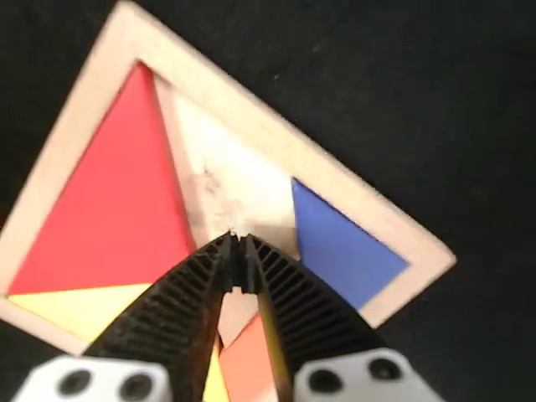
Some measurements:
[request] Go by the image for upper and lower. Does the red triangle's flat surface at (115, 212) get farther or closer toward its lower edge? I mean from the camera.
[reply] Farther.
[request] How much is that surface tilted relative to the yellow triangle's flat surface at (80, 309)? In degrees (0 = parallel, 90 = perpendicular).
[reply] 1°.
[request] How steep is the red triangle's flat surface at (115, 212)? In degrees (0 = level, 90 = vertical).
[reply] 2°.
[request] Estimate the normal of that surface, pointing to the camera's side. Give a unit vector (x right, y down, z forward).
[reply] (-0.02, 0.45, -0.90)
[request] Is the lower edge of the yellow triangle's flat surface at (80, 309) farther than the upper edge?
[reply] Yes.
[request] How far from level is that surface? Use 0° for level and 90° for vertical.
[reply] 2°.
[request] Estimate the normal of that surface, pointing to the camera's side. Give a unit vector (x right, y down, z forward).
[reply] (-0.01, 0.46, -0.89)
